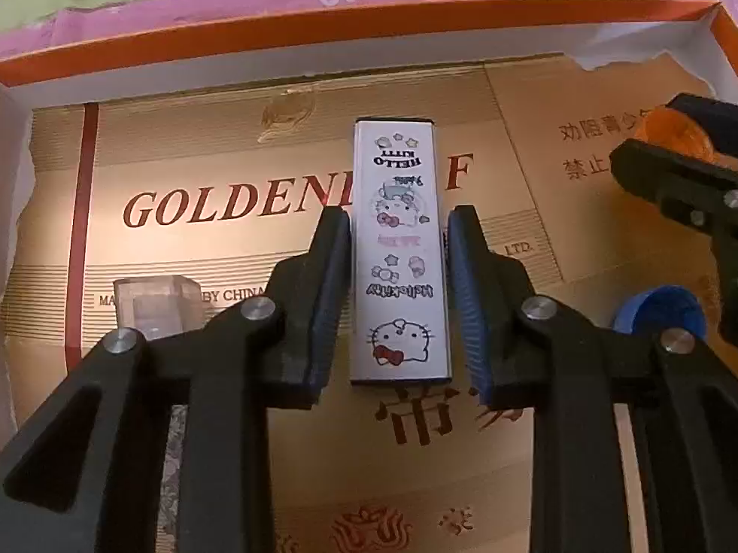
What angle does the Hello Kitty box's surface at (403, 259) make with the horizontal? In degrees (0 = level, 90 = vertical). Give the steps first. Normal (right, down, forward): (0.05, -0.27, -0.96)
Up: (0.04, -0.20, -0.98)
Result: 4°.
